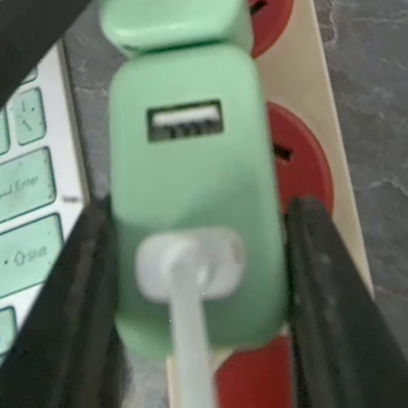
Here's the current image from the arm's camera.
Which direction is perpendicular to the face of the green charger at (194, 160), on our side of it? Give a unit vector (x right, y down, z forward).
[-0.10, -0.02, -0.99]

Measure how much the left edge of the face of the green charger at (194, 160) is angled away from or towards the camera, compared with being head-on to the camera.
7° away.

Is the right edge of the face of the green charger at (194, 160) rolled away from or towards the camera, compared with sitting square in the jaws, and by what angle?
6° towards.

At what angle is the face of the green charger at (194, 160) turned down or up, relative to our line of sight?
5° up.

